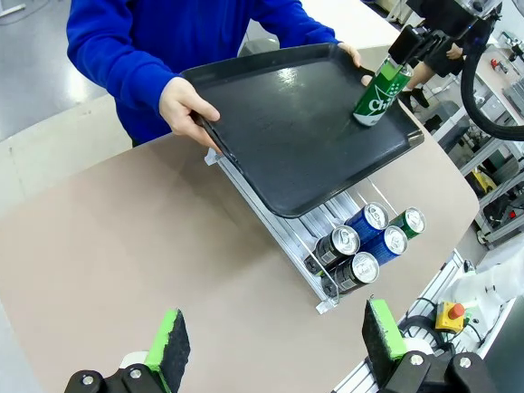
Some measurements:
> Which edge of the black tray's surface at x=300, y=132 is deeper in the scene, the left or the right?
Right
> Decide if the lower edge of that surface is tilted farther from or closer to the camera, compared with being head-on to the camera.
Closer
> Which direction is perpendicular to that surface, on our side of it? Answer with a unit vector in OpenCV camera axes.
x=0.29, y=-0.45, z=-0.84
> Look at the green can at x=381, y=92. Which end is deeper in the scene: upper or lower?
Lower
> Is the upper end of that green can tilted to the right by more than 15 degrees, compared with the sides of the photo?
Yes
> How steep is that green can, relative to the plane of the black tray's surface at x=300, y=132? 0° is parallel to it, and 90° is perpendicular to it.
82 degrees
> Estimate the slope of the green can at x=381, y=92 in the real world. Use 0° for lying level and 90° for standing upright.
81 degrees
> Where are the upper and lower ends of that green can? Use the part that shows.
x=402, y=62 and x=360, y=123
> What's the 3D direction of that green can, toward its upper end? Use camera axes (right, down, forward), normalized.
x=0.17, y=-0.40, z=-0.90
